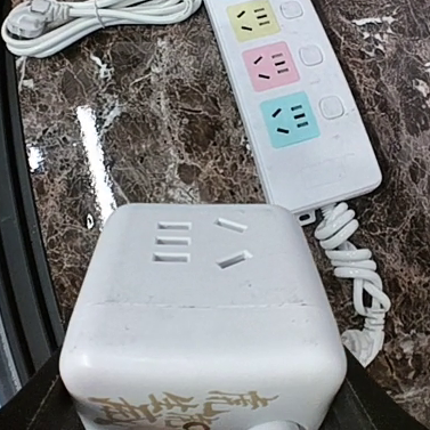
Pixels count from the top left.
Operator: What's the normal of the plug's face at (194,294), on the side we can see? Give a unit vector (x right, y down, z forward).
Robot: (0.08, -0.82, -0.56)
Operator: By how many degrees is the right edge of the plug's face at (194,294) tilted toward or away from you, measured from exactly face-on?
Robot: away from me by 4 degrees
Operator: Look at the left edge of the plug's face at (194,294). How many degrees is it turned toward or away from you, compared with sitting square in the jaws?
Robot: toward me by 4 degrees
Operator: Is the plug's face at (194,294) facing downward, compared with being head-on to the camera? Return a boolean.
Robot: false
